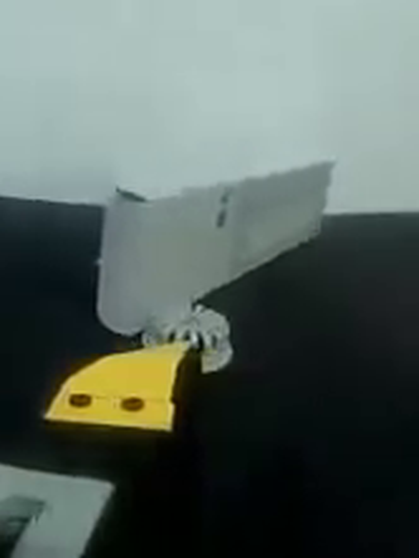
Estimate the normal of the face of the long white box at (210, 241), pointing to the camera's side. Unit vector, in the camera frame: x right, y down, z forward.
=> x=0.83, y=0.34, z=-0.45
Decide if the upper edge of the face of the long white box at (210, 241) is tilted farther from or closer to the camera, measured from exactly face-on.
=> closer
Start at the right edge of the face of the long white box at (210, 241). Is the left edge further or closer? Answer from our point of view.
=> closer
